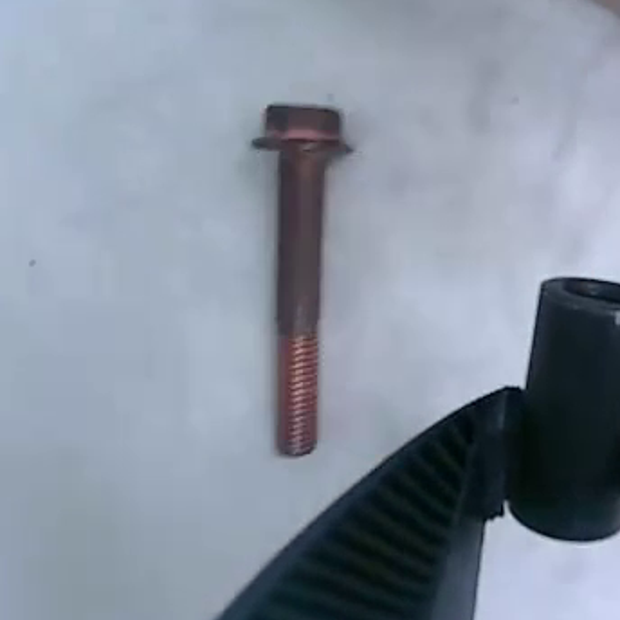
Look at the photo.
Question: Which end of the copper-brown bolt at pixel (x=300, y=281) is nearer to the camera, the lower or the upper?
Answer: upper

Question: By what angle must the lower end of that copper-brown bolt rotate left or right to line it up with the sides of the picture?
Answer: turn it right by 2°

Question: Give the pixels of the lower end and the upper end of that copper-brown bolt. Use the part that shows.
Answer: (x=293, y=456) and (x=306, y=105)

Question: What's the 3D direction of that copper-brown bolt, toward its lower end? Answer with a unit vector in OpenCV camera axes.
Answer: x=-0.03, y=0.98, z=0.18

